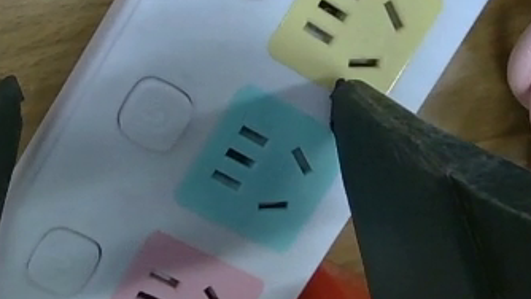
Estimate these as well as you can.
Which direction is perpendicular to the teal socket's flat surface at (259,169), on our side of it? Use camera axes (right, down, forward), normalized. [0.28, 0.35, -0.89]
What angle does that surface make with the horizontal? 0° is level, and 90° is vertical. 0 degrees.
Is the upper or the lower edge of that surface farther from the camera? The lower edge.
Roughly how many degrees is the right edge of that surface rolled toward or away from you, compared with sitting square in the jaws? Away from me by 11 degrees.
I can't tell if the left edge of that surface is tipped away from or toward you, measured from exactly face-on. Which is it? Toward me.
